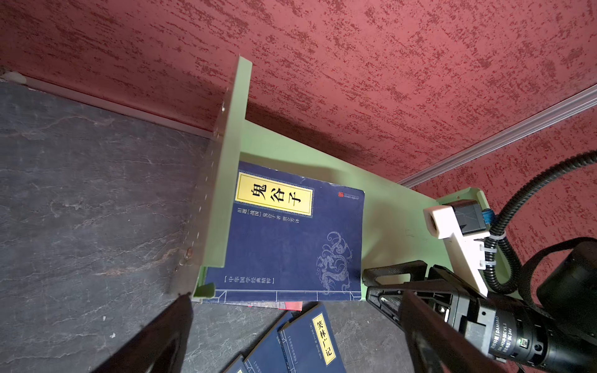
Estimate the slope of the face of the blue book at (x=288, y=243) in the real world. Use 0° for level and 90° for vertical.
9°

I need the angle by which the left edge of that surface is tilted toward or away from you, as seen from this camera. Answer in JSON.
{"direction": "toward", "degrees": 25}

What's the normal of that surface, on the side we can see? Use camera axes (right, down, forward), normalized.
[0.47, -0.27, -0.84]

